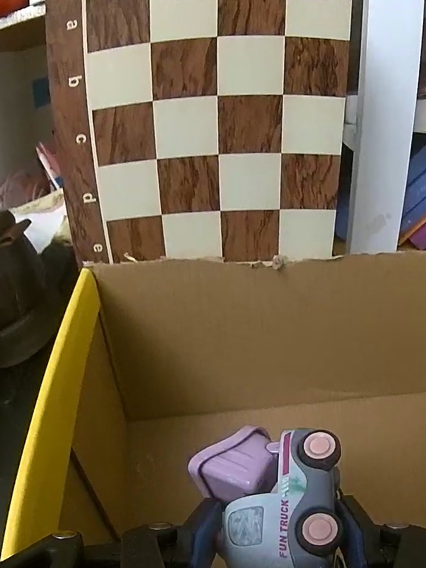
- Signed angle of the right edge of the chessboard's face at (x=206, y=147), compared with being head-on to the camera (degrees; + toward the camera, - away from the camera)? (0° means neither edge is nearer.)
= 4
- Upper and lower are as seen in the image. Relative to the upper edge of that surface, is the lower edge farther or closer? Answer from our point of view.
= Farther
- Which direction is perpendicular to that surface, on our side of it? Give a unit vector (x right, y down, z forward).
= x=-0.04, y=0.47, z=-0.88
